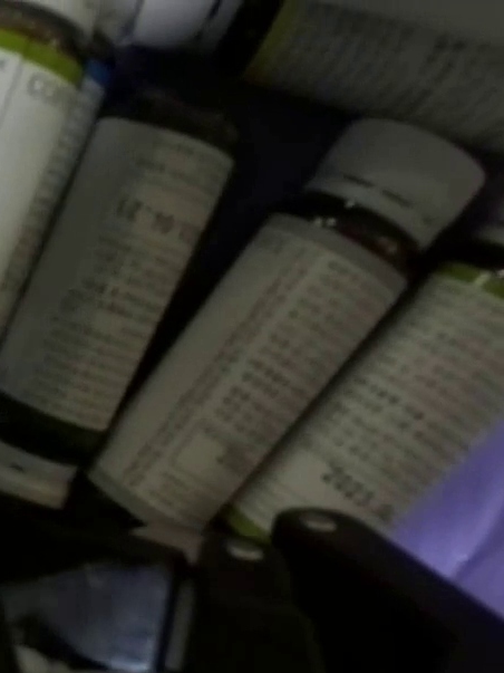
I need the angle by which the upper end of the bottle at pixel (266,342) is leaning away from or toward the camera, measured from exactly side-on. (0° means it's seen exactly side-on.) 8 deg away from the camera.
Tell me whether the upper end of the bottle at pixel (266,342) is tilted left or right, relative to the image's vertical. Right.
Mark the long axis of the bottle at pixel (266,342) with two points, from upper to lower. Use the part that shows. (423,130) and (134,520)
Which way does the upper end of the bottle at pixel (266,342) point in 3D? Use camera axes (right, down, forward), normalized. [0.53, -0.84, 0.13]
